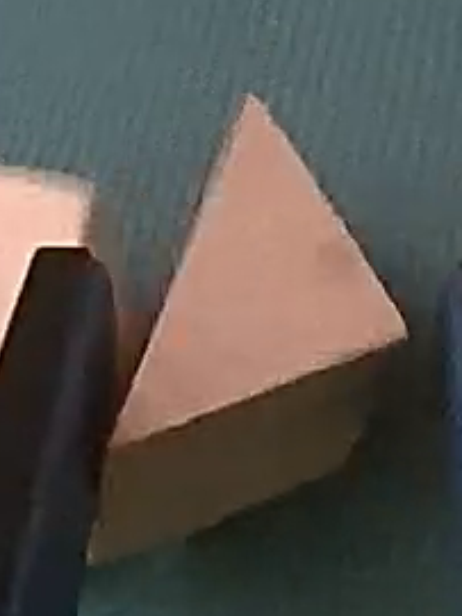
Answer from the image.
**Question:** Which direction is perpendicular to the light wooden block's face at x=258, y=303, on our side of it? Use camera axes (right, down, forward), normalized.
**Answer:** (0.05, -0.28, -0.96)

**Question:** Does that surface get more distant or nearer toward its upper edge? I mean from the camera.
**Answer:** more distant

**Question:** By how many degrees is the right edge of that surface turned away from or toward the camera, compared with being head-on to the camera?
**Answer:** away from the camera by 4°

